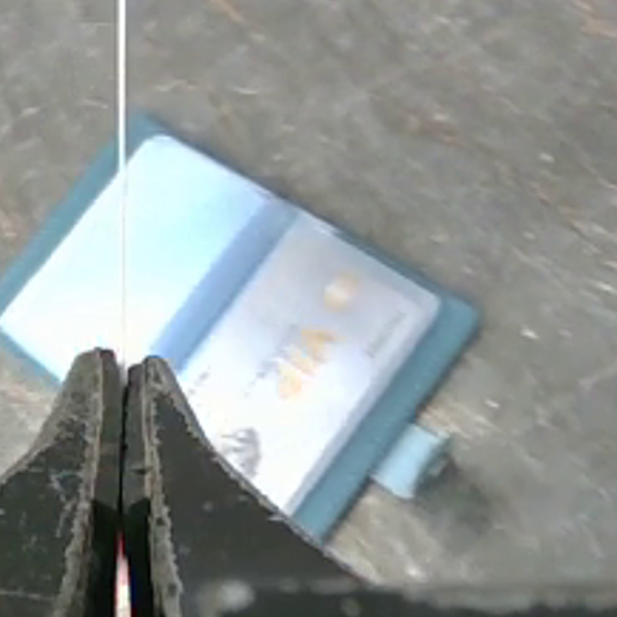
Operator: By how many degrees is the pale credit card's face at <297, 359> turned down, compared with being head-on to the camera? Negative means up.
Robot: -18
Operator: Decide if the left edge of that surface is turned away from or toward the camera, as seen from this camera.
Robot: Away
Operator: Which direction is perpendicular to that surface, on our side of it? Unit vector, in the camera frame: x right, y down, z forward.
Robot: x=-0.21, y=-0.35, z=-0.91
